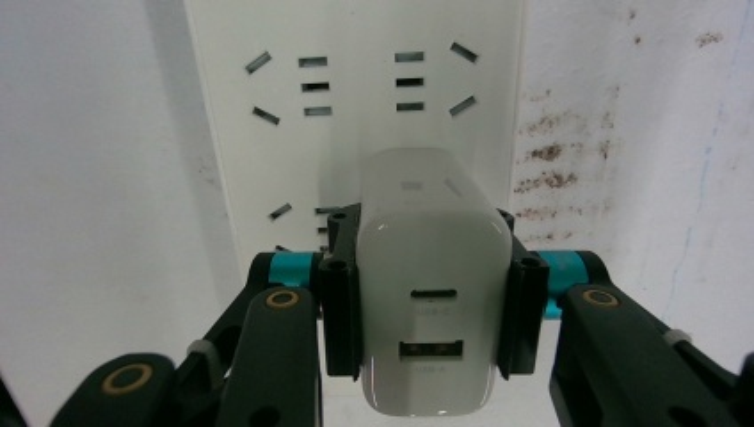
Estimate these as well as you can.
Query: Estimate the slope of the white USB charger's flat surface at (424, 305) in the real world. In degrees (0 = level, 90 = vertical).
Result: 1 degree
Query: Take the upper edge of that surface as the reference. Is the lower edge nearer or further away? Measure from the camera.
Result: further away
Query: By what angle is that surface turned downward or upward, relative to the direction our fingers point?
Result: down by 3 degrees
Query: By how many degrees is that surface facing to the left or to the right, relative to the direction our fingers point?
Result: right by 1 degree
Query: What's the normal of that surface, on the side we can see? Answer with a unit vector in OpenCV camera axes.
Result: [0.01, 0.36, -0.93]
